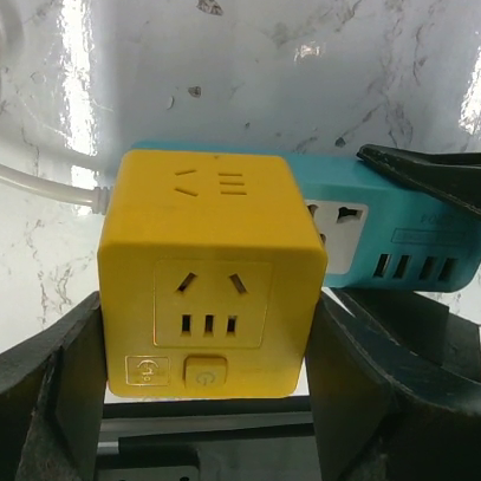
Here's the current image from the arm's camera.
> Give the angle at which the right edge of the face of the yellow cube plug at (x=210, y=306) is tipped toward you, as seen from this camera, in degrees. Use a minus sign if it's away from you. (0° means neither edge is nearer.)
-5
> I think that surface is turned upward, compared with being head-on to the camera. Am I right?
No
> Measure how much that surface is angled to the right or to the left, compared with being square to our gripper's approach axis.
To the right by 5°
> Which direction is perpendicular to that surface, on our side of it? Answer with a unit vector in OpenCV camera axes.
(0.12, 0.50, -0.86)
